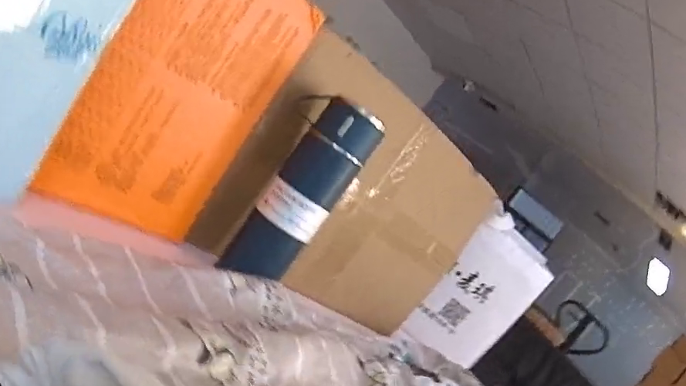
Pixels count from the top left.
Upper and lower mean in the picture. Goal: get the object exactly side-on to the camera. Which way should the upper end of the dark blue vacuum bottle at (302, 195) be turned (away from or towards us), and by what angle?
turn it 5° away from us
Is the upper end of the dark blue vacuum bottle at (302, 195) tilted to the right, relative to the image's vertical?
yes
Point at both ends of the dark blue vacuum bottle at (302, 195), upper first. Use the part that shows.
(364, 109) and (241, 282)
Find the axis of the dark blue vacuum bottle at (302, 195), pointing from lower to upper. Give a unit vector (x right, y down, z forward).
[0.59, -0.81, -0.04]
